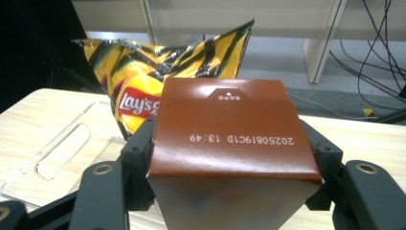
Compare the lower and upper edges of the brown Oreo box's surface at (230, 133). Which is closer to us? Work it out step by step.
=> Normal (right, down, forward): x=0.02, y=-0.70, z=-0.71
Result: lower
